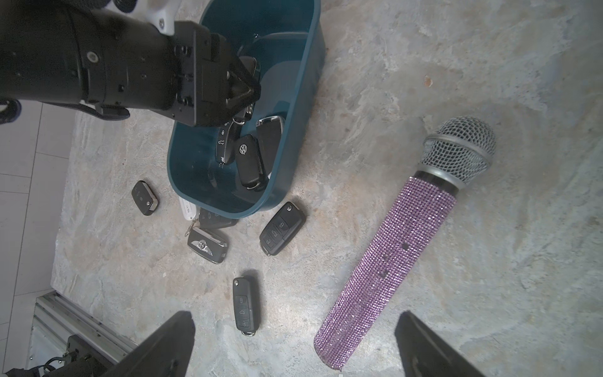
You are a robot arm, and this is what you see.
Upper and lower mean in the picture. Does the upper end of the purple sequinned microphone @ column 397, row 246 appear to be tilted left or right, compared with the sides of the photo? Right
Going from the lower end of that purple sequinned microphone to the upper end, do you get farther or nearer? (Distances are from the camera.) Nearer
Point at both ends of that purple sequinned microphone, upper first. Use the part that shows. column 478, row 119 and column 323, row 361
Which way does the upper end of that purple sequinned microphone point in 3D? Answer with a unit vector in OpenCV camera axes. [0.47, -0.87, -0.16]
